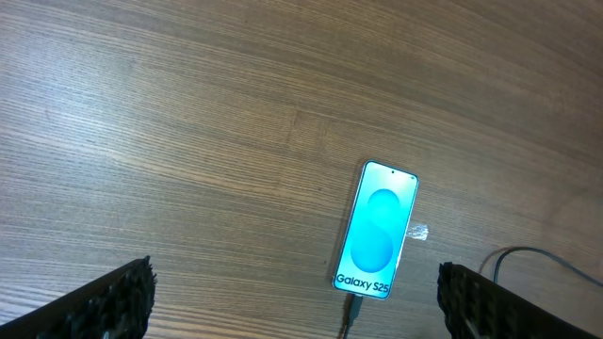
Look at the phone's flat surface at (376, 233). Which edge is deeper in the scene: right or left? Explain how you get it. Normal (right, down, forward): (0.21, -0.02, -0.98)
Result: the right edge
